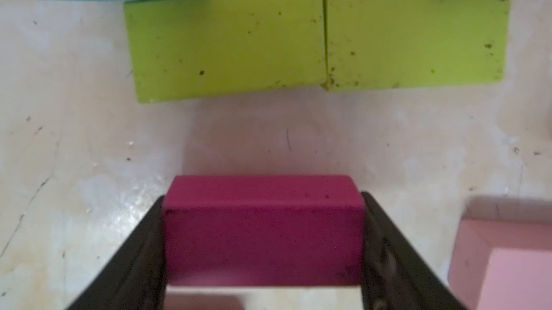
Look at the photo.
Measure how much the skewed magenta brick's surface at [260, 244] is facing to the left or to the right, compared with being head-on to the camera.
Right by 3°
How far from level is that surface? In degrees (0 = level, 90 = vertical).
3°
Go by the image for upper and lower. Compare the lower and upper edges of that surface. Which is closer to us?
Upper
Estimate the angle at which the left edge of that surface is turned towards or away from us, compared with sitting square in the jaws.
Towards by 1°
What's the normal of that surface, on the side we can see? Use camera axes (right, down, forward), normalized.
(0.09, 0.45, -0.89)
